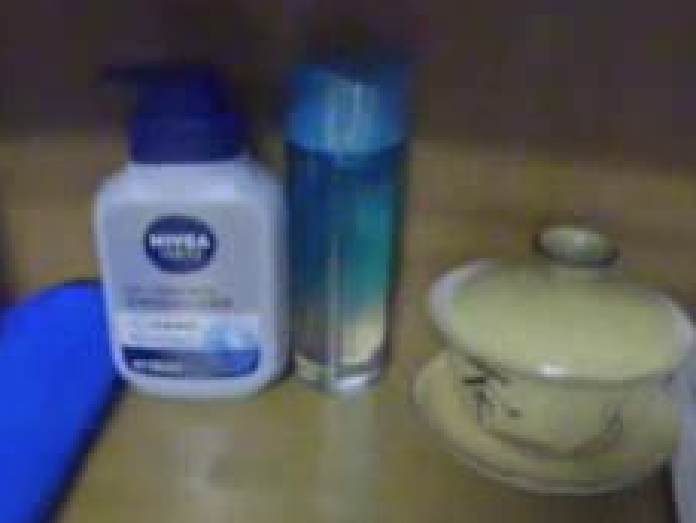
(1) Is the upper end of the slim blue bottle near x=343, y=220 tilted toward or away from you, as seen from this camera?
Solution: toward me
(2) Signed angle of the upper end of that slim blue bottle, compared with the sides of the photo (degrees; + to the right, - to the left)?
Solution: 1
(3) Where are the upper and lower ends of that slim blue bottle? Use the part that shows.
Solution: x=346, y=53 and x=340, y=390
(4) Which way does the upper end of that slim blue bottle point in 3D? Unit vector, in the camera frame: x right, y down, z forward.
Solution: (0.01, -0.88, -0.48)
